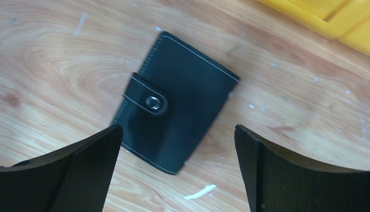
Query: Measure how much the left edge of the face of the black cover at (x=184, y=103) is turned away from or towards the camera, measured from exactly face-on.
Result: Away by 4 deg
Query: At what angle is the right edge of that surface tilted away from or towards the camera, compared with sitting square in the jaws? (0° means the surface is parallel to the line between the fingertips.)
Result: Towards by 3 deg
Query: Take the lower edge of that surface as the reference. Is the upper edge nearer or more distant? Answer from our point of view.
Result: Nearer
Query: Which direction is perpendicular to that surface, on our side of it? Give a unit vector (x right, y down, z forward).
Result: (-0.07, 0.20, -0.98)
